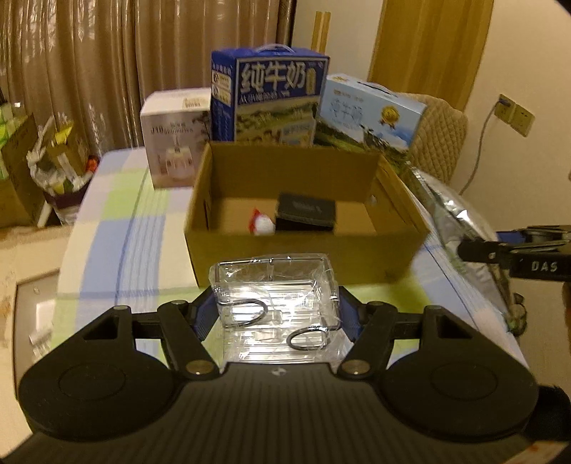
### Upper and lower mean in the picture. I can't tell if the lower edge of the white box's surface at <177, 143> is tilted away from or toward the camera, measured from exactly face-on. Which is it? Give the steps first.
Normal (right, down, forward): [0.20, 0.73, -0.66]
Result: away from the camera

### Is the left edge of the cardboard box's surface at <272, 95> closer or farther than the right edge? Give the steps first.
Normal (right, down, forward): [0.60, 0.62, -0.50]
Result: closer

